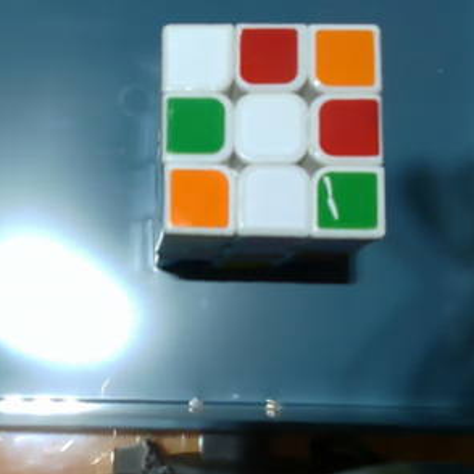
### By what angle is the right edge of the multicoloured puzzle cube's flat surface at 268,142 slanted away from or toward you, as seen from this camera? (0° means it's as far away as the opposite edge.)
11° away from me

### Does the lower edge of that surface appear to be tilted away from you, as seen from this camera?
no

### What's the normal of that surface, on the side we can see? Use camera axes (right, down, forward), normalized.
[0.15, -0.18, -0.97]

